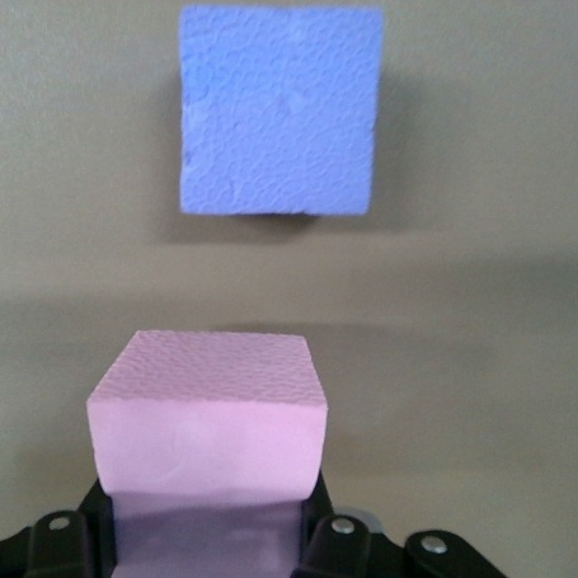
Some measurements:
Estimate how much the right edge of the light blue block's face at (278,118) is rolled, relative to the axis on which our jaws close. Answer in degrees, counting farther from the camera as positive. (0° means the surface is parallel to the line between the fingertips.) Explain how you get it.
Normal (right, down, forward): [0.07, 0.22, -0.97]
Line between the fingertips: [1.00, -0.02, 0.09]
Result: -1
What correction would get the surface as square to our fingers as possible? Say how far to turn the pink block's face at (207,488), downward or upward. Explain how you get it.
Normal (right, down, forward): [0.09, 0.24, -0.97]
Fingers: [-0.09, -0.04, 1.00]
Result: Turn it 11 degrees up
